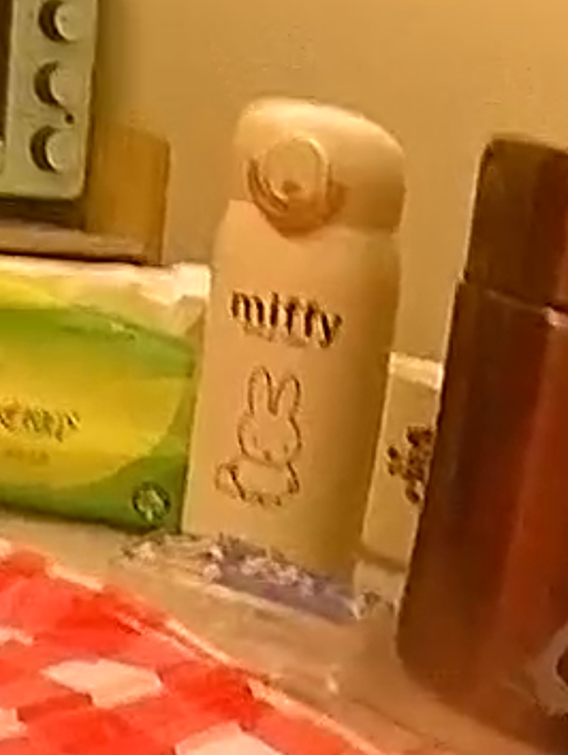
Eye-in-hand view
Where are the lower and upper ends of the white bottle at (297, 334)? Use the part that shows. (272, 566) and (314, 103)
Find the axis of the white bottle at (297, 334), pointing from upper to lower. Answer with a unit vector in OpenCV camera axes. x=-0.14, y=0.98, z=0.17
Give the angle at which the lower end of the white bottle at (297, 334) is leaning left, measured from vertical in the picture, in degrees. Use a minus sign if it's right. 5
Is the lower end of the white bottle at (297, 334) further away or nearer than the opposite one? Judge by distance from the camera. Further away.
